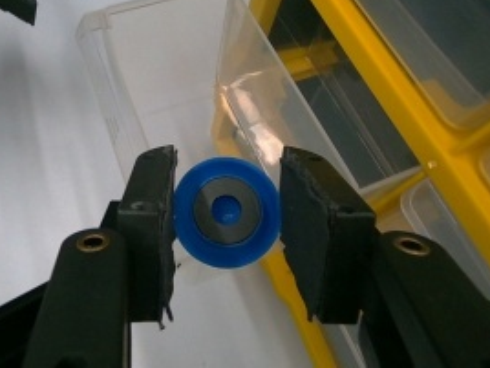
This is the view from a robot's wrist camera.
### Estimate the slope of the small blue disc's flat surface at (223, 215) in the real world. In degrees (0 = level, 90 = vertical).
16°

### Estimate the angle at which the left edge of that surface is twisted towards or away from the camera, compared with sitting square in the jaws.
away by 4°

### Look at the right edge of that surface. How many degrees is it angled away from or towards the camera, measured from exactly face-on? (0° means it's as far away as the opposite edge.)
away by 1°

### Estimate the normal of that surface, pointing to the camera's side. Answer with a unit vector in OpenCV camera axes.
[0.07, -0.17, -0.98]

